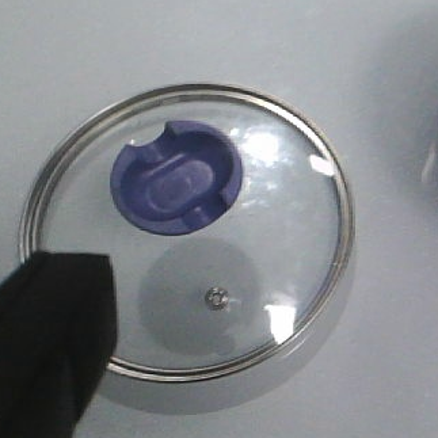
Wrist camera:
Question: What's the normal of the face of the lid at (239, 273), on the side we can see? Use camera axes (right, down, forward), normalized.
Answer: (-0.12, -0.41, -0.90)

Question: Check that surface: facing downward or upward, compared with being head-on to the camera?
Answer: up

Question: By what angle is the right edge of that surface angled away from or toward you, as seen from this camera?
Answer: 6 deg toward

